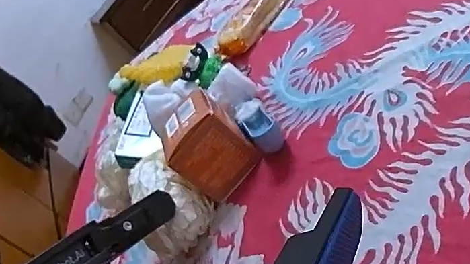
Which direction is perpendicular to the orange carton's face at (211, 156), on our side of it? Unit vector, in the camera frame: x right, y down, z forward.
[0.29, 0.37, -0.88]

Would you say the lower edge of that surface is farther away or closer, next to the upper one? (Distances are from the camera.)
farther away

